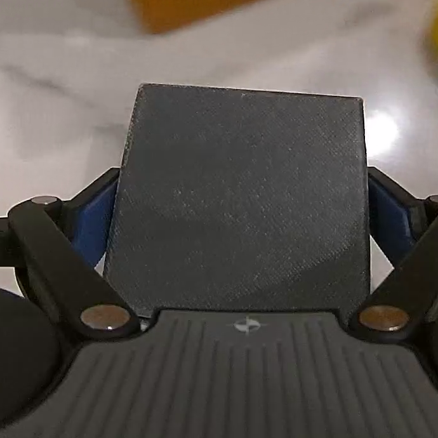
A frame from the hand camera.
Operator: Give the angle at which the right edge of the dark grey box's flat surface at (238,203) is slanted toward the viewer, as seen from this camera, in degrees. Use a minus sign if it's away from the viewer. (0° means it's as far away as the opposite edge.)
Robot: 0
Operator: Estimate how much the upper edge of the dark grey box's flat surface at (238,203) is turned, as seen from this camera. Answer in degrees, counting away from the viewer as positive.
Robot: 16
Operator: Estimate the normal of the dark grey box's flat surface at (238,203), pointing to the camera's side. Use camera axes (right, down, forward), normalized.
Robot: x=-0.04, y=-0.25, z=-0.97
